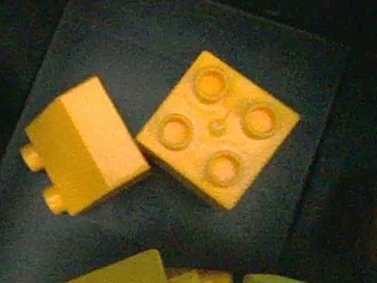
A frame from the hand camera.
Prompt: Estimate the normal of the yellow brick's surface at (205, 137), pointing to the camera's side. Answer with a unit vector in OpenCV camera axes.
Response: x=0.04, y=-0.10, z=-0.99

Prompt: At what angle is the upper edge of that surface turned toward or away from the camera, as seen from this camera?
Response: 6° away

